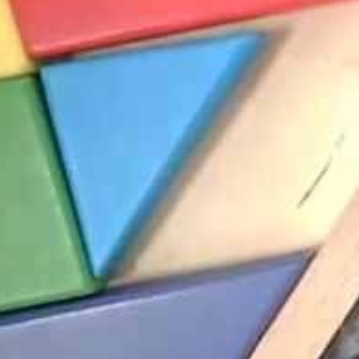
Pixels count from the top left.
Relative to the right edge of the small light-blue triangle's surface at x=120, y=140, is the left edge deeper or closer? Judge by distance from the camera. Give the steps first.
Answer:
Normal (right, down, forward): [-0.31, 0.14, -0.94]
Result: Deeper
